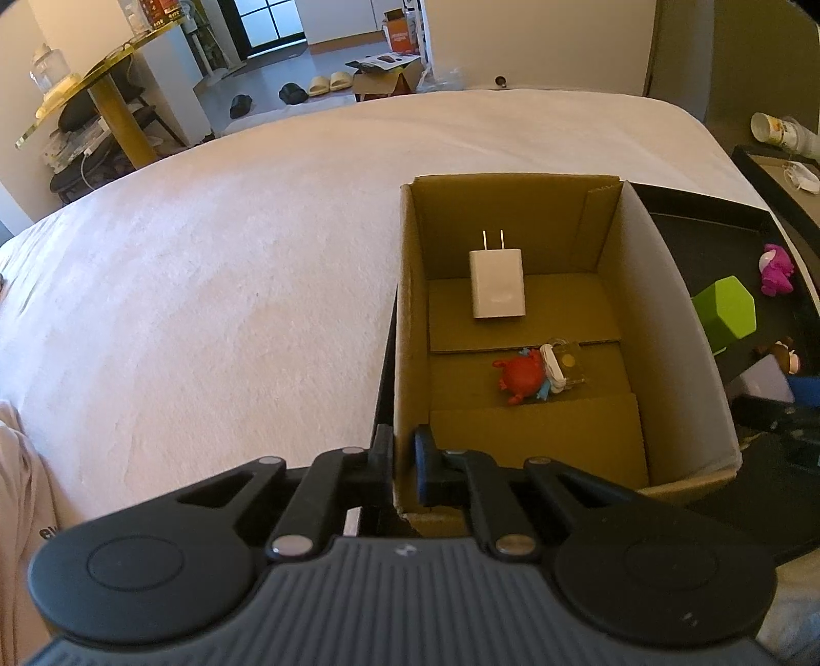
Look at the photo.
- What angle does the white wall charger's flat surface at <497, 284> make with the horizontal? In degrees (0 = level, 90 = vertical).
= 38 degrees
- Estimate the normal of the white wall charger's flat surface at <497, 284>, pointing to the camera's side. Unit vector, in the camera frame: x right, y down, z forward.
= x=-0.13, y=0.11, z=-0.99
